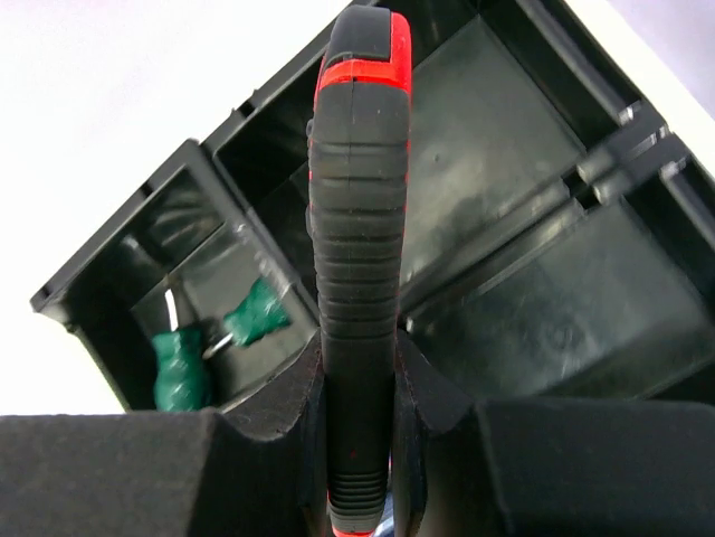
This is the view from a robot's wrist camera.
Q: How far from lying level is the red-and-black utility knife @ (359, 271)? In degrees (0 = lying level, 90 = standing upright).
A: 20 degrees.
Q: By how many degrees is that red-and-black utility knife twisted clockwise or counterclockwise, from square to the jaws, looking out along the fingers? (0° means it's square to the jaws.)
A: Clockwise by 1 degree.
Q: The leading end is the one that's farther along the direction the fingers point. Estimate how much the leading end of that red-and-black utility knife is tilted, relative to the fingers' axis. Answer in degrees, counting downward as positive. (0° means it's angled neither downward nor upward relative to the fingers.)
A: -67
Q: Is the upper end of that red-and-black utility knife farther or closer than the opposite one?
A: Closer.
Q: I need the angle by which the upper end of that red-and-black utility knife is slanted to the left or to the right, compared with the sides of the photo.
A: To the right by 1 degree.
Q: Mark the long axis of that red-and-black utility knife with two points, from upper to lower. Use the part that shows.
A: (362, 7) and (356, 535)
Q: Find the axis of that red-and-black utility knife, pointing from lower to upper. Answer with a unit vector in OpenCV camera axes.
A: x=0.01, y=-0.91, z=-0.41
